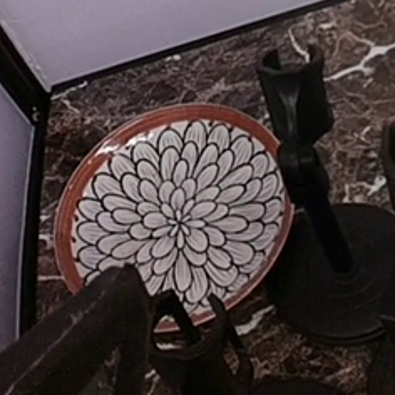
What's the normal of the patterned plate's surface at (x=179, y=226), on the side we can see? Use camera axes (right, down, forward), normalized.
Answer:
(-0.35, -0.50, -0.79)
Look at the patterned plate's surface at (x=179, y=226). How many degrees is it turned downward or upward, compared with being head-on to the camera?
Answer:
30 degrees upward
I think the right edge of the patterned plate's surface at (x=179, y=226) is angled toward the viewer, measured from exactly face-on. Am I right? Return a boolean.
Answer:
true
